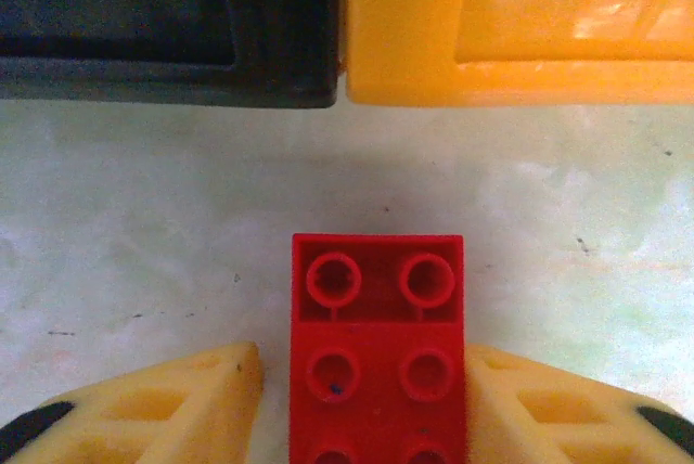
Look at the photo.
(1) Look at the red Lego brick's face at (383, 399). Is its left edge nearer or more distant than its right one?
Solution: Nearer
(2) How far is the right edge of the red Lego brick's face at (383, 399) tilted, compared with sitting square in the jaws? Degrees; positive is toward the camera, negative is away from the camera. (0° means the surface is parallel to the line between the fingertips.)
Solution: -6
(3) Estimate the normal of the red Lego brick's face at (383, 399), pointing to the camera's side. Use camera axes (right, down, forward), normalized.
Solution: x=0.08, y=0.02, z=-1.00
